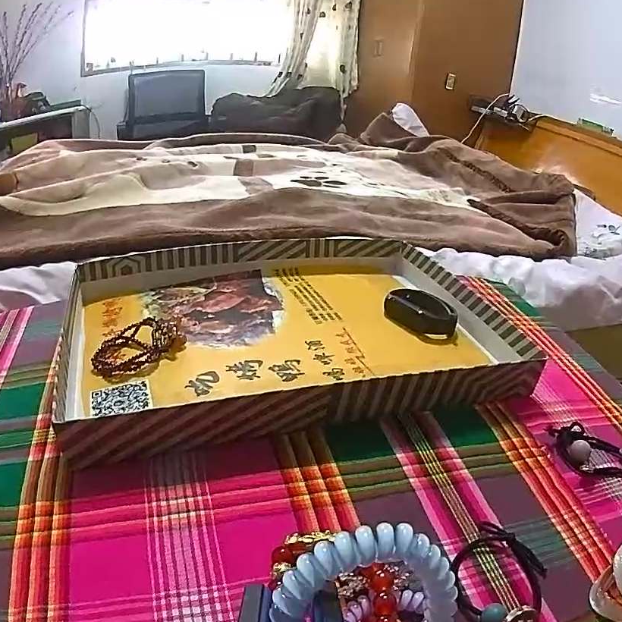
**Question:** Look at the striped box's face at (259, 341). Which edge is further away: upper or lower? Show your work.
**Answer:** Normal (right, down, forward): x=0.10, y=-0.89, z=-0.45
Result: the upper edge

